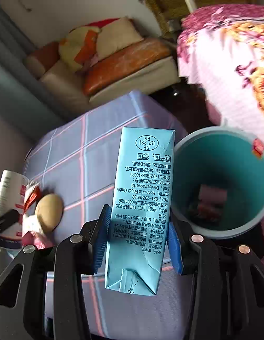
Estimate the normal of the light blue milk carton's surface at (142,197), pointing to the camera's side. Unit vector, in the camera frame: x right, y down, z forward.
(-0.19, -0.21, -0.96)
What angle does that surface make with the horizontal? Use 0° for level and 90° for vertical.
24°
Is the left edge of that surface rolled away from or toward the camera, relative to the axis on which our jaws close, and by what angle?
away by 10°
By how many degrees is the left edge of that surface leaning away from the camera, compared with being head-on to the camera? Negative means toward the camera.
7
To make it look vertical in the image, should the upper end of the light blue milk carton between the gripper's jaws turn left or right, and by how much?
turn it left by 6°
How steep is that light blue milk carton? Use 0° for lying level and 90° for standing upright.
14°
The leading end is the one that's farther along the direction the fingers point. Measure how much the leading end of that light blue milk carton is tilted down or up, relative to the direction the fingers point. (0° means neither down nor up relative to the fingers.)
up by 63°
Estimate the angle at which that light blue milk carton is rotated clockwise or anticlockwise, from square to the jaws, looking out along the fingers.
clockwise by 7°
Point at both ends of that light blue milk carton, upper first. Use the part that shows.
(147,127) and (129,294)
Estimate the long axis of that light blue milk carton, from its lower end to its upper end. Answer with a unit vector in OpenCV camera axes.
(0.11, -0.97, 0.21)
